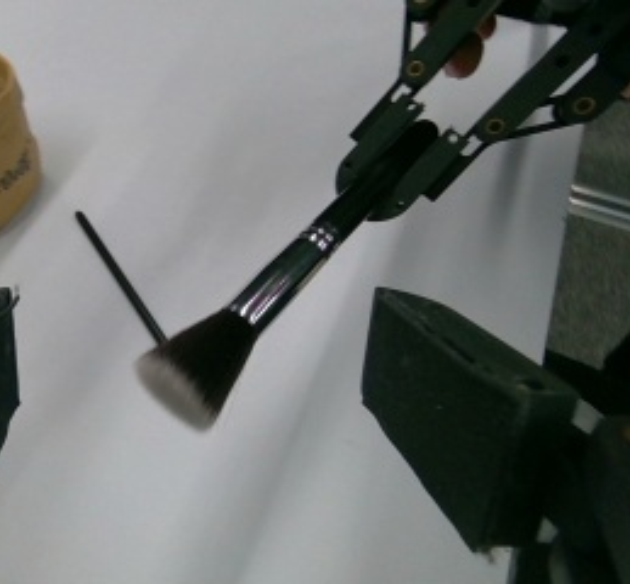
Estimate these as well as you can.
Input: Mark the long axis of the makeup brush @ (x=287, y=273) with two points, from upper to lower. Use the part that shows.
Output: (x=431, y=124) and (x=162, y=402)
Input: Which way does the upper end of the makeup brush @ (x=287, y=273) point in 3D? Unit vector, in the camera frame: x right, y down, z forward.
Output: [0.49, -0.57, 0.66]
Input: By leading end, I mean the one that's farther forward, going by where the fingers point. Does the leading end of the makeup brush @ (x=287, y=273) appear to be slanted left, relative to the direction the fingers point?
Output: no
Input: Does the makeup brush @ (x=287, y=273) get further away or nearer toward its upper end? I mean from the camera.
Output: further away
